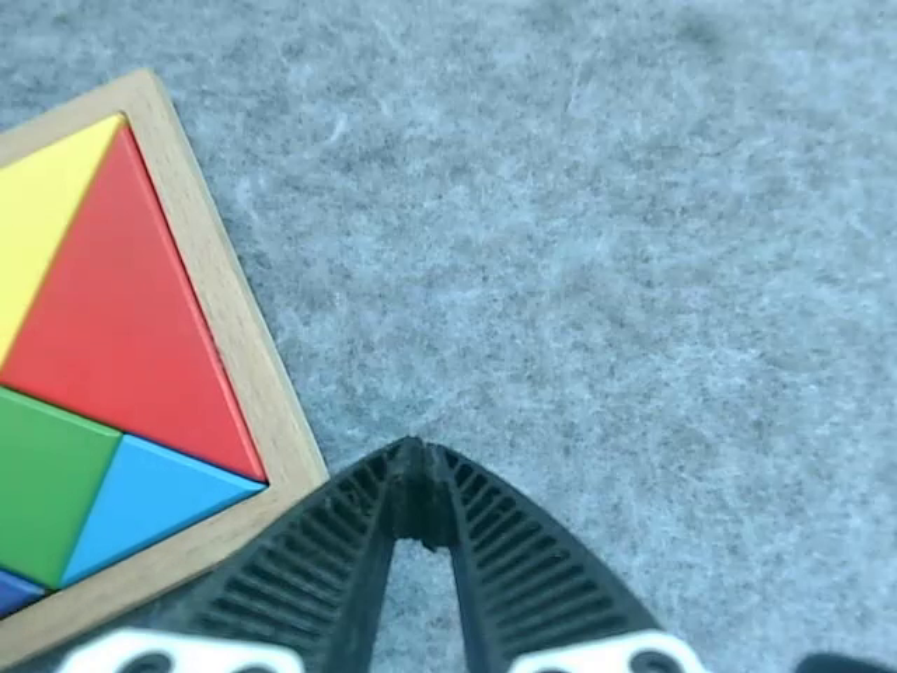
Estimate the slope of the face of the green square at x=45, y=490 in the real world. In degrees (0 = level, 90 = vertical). 1°
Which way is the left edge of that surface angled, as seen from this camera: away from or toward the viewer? Away from the viewer
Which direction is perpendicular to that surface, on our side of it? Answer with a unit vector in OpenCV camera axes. x=-0.08, y=-0.21, z=-0.97
